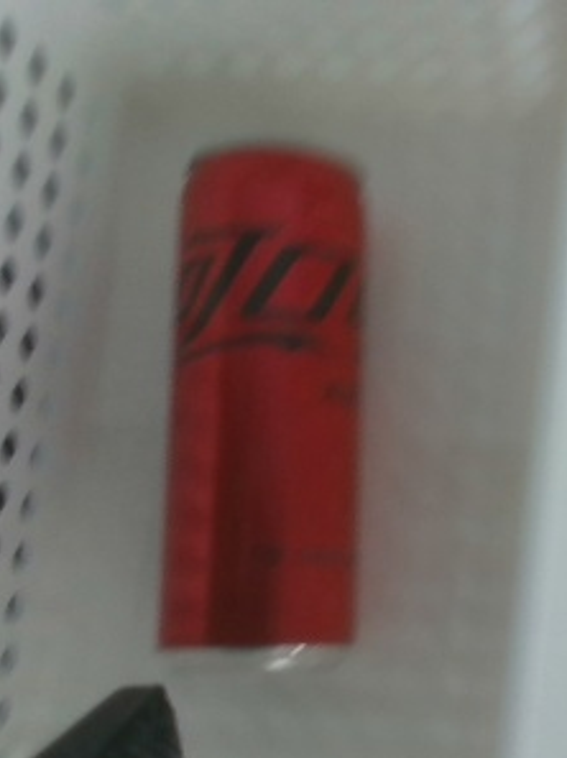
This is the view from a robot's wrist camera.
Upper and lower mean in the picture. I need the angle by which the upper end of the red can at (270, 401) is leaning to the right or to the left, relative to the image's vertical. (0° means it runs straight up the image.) to the right by 2°
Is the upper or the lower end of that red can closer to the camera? the lower end
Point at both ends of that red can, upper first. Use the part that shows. (280, 147) and (259, 649)
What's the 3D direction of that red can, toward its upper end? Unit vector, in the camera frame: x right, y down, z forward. [0.05, -0.99, 0.16]
